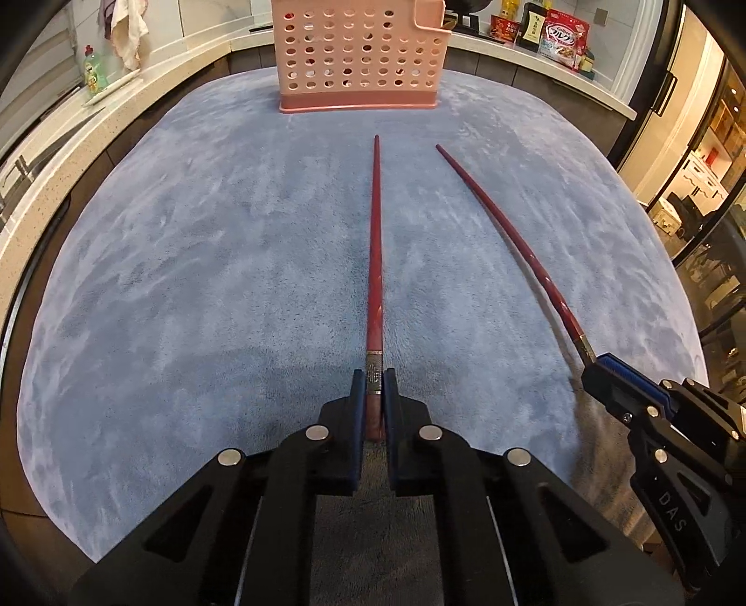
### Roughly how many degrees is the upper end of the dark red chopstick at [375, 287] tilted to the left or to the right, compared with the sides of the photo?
0 deg

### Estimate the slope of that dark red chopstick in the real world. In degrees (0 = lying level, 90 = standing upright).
1 deg

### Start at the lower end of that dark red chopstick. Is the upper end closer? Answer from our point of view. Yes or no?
No

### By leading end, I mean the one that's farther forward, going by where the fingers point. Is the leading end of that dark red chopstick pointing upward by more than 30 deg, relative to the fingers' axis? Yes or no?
Yes

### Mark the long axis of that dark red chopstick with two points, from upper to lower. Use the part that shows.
[376, 135] and [374, 440]

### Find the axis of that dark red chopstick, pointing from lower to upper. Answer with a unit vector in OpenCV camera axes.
[0.01, -0.87, 0.49]

